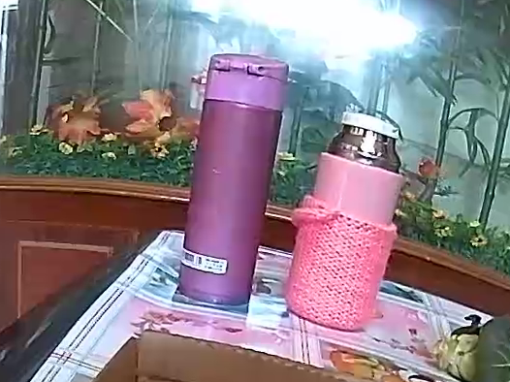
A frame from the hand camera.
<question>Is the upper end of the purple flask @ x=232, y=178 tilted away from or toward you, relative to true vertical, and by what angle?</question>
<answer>Away by 1 deg.</answer>
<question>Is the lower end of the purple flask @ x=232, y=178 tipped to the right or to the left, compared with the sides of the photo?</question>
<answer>Left.</answer>
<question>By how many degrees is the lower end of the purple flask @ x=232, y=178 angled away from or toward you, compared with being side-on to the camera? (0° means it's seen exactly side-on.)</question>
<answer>Away by 3 deg.</answer>
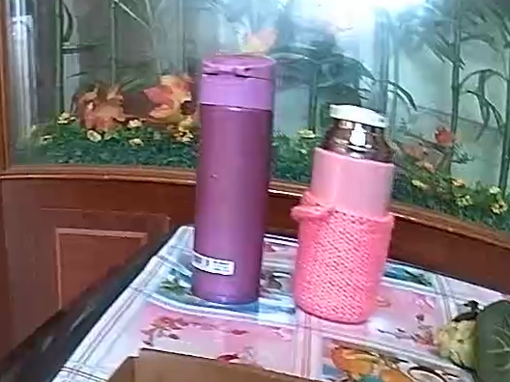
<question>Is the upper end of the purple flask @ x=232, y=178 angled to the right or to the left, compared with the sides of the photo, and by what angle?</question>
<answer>Right by 4 deg.</answer>
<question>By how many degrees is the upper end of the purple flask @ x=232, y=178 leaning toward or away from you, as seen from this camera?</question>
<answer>Toward by 7 deg.</answer>
